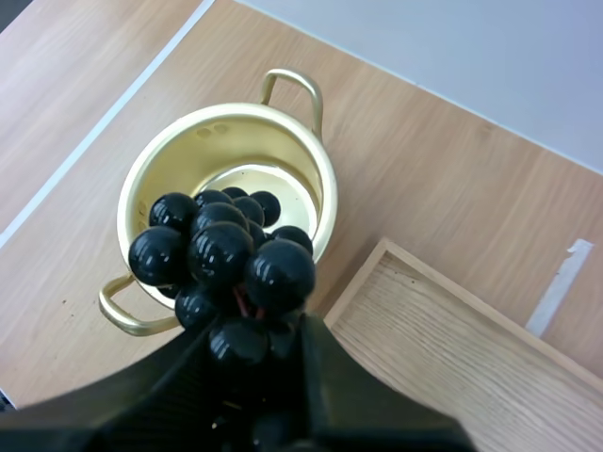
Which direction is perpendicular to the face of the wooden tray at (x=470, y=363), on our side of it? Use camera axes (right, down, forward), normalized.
(-0.17, -0.28, -0.94)
